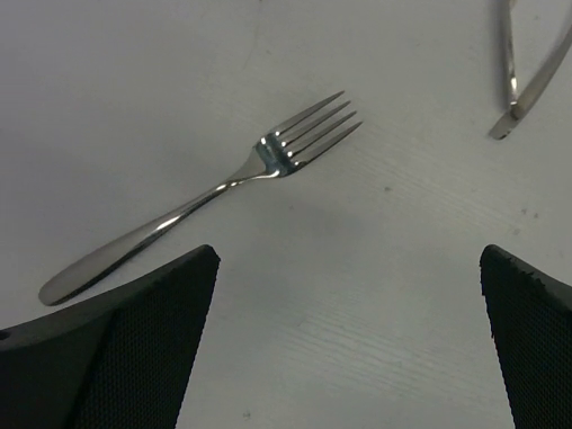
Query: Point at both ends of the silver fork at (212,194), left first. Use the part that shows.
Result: (40,300) and (353,108)
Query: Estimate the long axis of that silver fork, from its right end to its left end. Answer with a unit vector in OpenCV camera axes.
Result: x=-0.84, y=0.53, z=0.08
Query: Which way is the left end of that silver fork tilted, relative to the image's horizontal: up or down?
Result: down
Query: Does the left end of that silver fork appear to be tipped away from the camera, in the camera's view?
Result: yep
